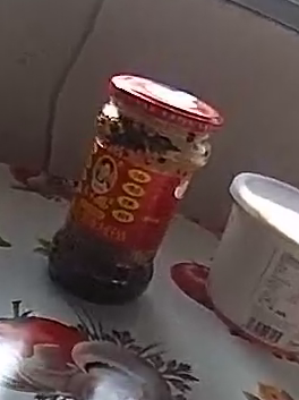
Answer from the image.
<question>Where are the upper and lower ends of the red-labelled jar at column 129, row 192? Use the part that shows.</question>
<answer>column 176, row 88 and column 83, row 299</answer>
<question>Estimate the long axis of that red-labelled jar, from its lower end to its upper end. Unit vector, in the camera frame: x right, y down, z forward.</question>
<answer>[0.39, -0.86, -0.32]</answer>
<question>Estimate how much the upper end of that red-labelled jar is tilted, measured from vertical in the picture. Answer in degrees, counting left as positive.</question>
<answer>-24</answer>
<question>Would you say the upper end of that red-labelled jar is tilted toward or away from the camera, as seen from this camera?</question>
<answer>Toward</answer>
